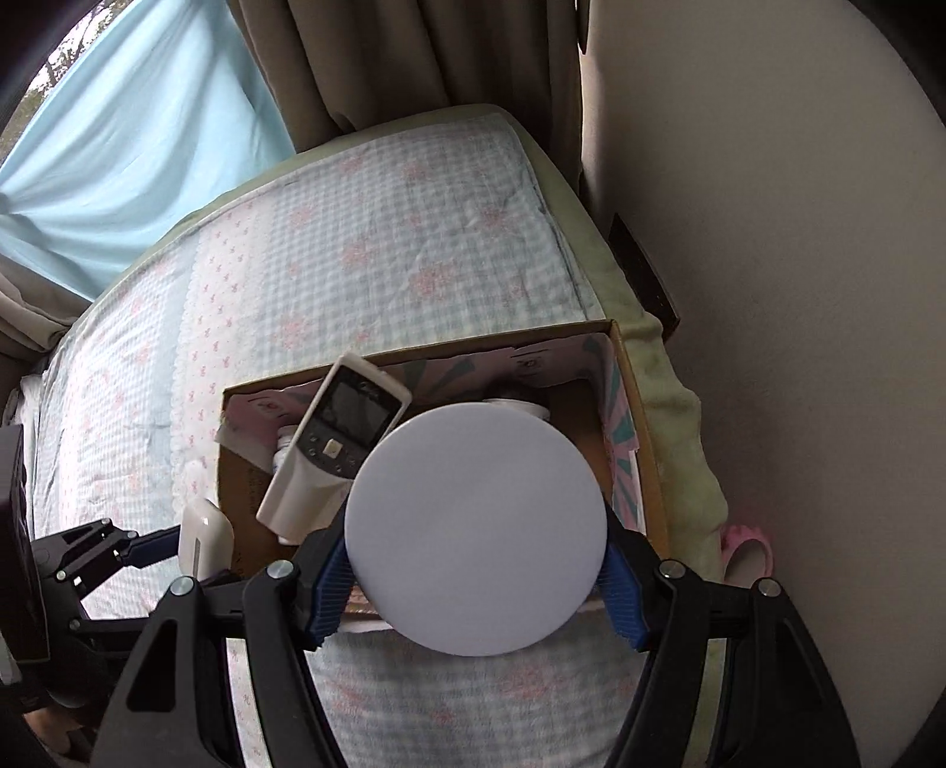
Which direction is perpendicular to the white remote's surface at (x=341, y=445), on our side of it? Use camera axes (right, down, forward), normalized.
(0.17, 0.19, -0.97)

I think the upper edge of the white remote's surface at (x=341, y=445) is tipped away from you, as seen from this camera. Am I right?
No.

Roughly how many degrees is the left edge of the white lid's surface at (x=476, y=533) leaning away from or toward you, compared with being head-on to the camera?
Away from me by 3°.

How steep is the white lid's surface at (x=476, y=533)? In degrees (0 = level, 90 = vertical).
7°.

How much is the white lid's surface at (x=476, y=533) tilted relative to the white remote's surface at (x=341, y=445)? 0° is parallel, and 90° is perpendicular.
29°.

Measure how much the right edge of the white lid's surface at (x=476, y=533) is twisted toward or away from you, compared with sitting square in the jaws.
Toward me by 3°.

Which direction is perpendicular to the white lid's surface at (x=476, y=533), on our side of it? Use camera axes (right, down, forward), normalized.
(-0.05, -0.26, -0.96)

